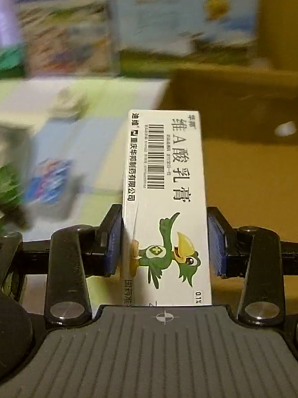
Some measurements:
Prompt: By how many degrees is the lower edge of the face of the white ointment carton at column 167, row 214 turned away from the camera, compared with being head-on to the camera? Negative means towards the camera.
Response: -22

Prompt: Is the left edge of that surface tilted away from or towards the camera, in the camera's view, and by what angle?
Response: Towards the camera by 3 deg.

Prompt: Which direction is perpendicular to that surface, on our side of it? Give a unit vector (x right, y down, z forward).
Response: (0.00, -0.42, -0.91)

